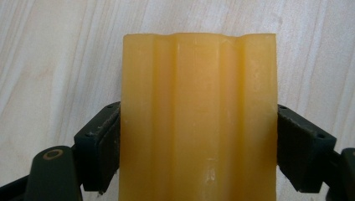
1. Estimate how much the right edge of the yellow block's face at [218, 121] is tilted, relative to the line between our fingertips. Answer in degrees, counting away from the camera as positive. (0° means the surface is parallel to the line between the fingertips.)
2
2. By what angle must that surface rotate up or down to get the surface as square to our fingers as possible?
turn it down by 18 degrees
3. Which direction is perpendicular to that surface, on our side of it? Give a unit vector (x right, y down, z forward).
x=0.04, y=-0.01, z=-1.00
